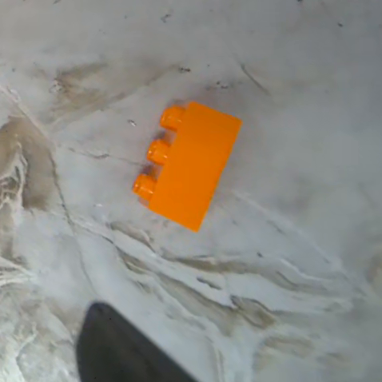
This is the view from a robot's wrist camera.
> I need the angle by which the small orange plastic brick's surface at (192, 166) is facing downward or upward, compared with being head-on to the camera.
downward by 1 degree
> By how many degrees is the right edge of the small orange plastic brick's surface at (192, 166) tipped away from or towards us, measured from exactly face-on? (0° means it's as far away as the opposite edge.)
away from us by 11 degrees
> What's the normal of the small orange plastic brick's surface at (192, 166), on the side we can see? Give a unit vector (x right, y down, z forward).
x=0.18, y=0.06, z=-0.98
